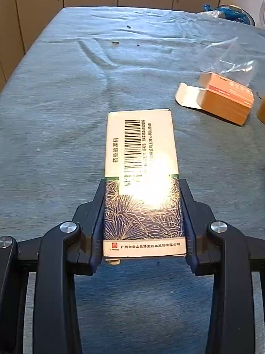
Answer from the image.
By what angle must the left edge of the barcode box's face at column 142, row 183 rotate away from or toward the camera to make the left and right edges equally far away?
0 degrees.
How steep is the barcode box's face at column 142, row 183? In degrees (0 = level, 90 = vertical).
11 degrees.
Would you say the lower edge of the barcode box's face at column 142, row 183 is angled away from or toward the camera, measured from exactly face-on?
Toward the camera.
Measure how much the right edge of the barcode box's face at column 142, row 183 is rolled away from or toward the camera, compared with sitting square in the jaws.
Toward the camera by 1 degree.
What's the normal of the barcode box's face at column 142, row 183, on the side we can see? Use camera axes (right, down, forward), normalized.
[-0.05, -0.36, -0.93]
